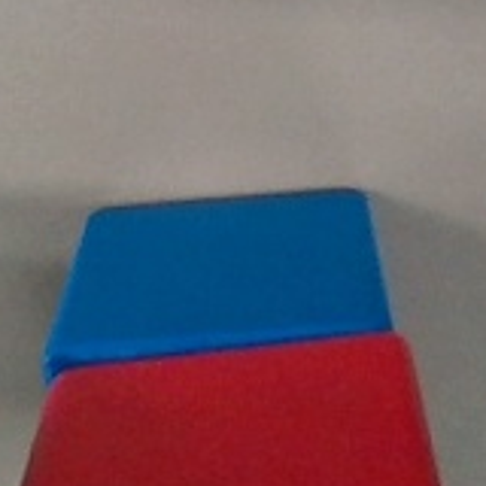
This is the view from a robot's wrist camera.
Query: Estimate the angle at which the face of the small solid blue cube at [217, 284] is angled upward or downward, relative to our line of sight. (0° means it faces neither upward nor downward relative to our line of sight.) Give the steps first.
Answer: Normal (right, down, forward): (-0.08, -0.88, -0.46)
Result: up by 61°
